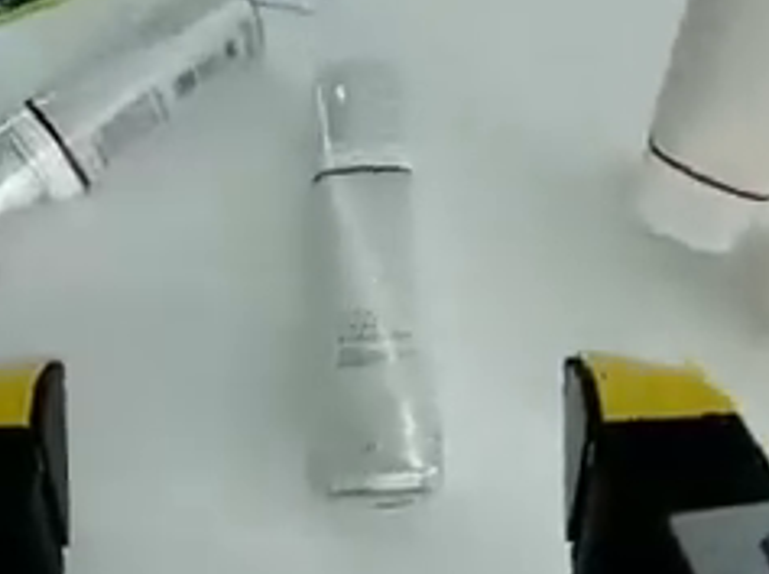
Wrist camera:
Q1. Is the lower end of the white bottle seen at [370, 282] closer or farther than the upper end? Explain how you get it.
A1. Ends: lower [380, 502]; upper [357, 60]
Axis, upper to lower (right, down, forward): [0.06, 0.90, -0.43]
Result: Closer.

